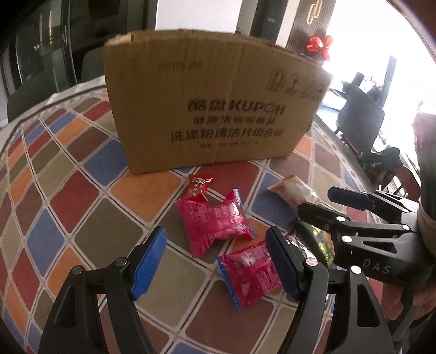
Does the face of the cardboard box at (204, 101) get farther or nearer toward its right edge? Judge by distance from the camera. farther
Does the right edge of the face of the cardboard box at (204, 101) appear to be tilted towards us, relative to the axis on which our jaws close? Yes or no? no
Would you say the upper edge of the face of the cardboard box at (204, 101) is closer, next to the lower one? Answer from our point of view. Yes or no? yes
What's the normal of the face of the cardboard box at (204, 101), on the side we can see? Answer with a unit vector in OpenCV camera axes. (0.27, 0.80, -0.53)
